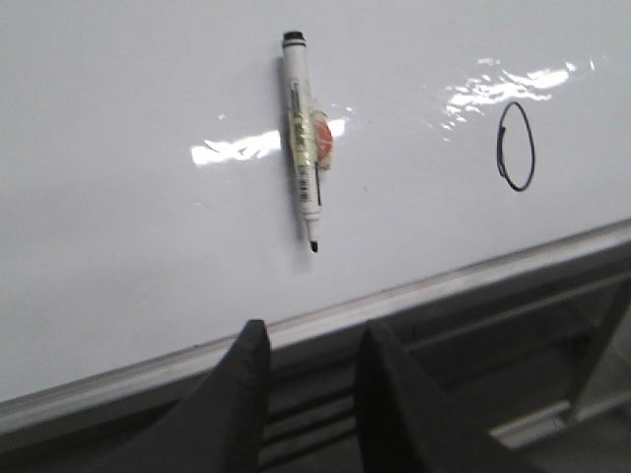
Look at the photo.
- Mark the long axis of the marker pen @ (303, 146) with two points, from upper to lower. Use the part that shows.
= (290, 31) and (315, 251)
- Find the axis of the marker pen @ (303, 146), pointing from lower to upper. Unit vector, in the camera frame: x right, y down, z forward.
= [-0.11, -0.98, -0.18]
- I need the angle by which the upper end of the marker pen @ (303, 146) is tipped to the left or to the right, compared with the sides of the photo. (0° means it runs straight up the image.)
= 6° left
